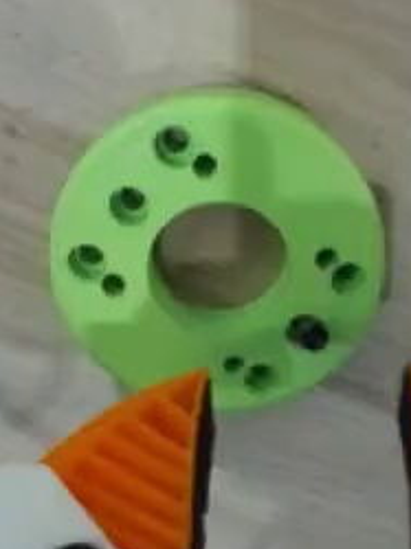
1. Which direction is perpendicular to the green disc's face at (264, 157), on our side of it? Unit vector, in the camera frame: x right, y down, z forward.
(0.00, 0.35, -0.94)
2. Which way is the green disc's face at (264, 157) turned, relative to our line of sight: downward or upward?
downward
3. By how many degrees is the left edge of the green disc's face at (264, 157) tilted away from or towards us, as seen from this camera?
4 degrees towards us
